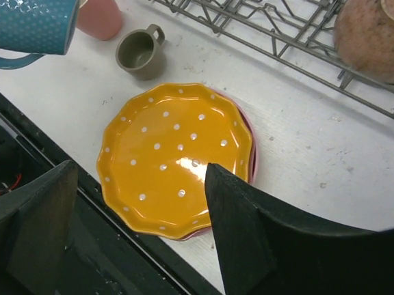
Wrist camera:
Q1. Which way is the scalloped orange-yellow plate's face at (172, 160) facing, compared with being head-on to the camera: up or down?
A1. up

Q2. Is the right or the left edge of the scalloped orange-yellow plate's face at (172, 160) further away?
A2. left

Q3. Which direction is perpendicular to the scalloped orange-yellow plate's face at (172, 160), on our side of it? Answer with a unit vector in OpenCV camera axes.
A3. x=-0.23, y=-0.29, z=-0.93

